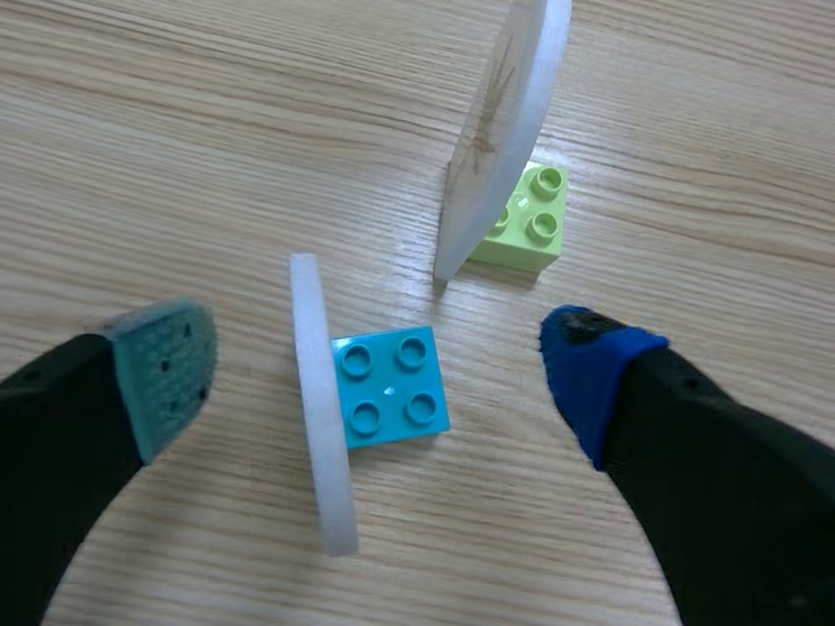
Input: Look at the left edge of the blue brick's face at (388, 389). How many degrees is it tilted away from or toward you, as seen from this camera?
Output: toward by 7°
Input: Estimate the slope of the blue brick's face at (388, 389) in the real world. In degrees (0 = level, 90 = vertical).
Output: 12°
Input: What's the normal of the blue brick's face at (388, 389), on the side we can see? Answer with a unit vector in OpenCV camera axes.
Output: [0.18, -0.04, -0.98]
